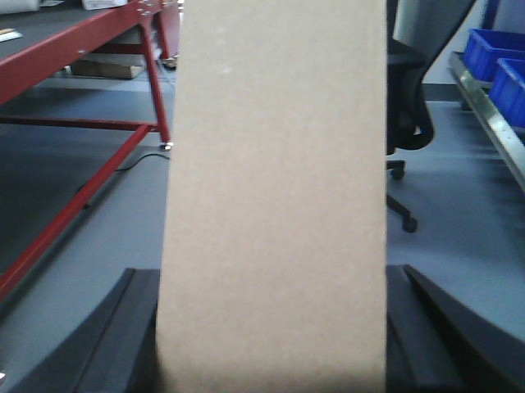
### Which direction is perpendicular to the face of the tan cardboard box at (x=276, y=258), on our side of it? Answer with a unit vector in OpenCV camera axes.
x=-0.03, y=-0.07, z=-1.00

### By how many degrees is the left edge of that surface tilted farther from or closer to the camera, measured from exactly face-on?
0 degrees

